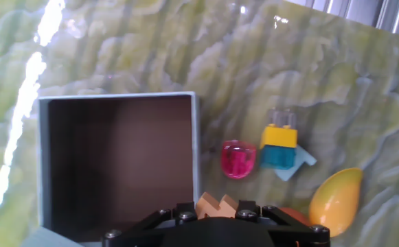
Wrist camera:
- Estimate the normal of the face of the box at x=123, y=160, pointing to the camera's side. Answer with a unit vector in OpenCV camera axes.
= [-0.06, 0.04, -1.00]
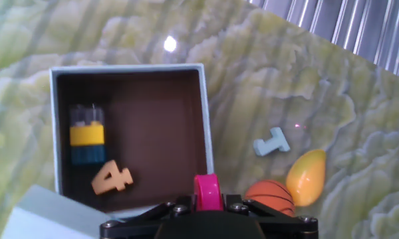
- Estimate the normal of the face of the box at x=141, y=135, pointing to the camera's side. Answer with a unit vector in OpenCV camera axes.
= [0.23, -0.07, -0.97]
